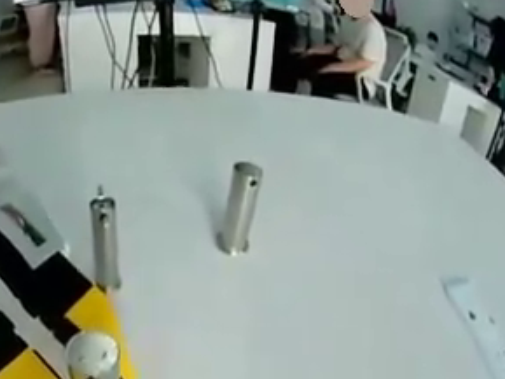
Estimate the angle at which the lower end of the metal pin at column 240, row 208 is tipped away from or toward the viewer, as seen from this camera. 33° away
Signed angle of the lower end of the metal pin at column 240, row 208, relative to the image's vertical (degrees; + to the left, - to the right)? 13
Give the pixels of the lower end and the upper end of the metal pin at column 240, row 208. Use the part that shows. column 229, row 254 and column 250, row 163
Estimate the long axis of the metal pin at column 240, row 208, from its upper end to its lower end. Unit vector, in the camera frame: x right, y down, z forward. x=-0.22, y=0.84, z=0.49
